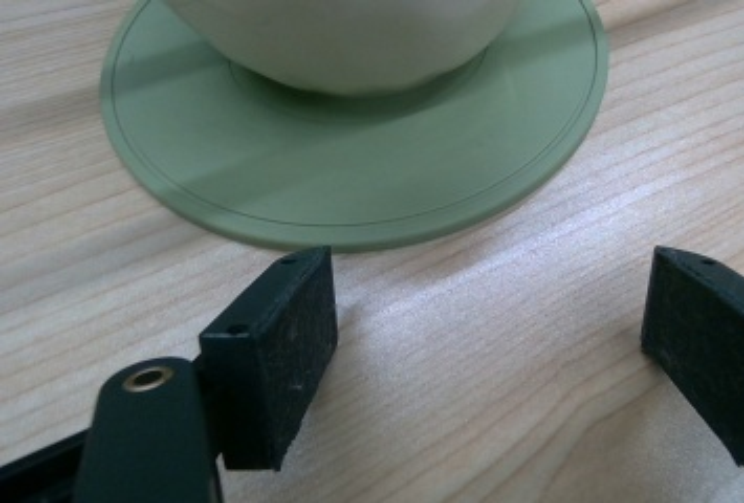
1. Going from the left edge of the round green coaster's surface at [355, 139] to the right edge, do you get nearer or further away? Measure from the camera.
nearer
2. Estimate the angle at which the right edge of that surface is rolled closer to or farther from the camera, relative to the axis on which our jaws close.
0 deg
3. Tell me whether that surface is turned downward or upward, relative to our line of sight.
upward
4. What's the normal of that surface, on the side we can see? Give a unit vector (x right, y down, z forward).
x=-0.15, y=-0.47, z=-0.87
